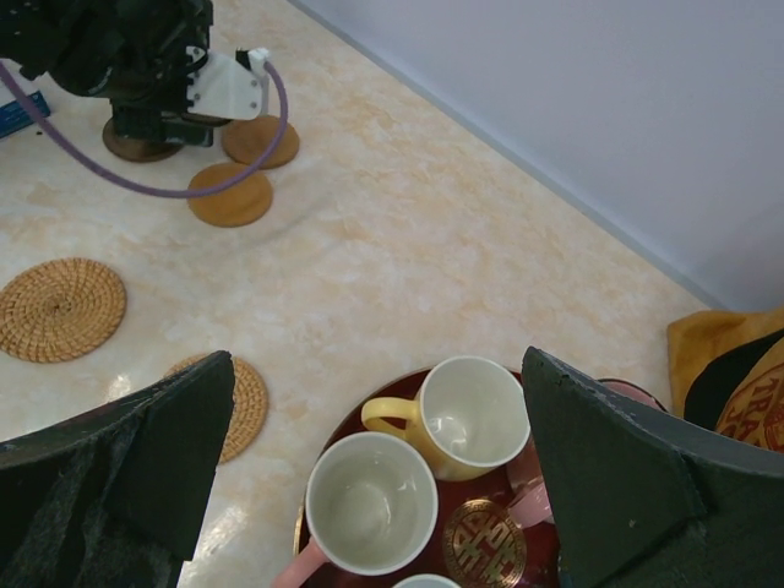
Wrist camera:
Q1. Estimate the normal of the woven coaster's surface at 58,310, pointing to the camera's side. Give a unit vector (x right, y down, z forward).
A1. (0.16, -0.51, -0.85)

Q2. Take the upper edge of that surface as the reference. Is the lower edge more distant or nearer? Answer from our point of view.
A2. Nearer

